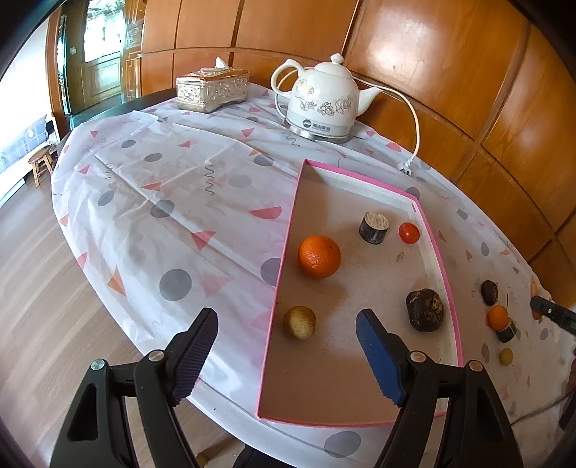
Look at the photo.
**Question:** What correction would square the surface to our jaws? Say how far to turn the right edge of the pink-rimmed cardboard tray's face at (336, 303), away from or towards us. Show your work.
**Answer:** Normal (right, down, forward): [0.20, -0.65, -0.73]
Line between the fingertips: [1.00, 0.01, 0.02]
Result: Turn it towards us by 10°

